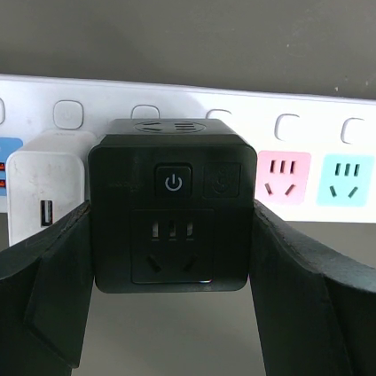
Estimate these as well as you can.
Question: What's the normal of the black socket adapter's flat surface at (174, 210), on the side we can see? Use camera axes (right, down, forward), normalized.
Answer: (0.10, 0.27, -0.96)

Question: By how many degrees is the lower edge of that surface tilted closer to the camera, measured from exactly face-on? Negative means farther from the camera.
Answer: -19

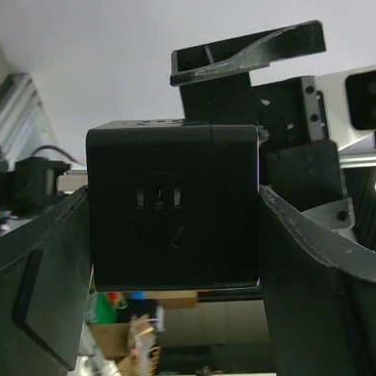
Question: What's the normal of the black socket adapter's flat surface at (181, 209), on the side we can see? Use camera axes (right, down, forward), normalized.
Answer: (0.00, 0.20, -0.98)

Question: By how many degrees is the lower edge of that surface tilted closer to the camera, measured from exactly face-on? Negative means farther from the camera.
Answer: -15

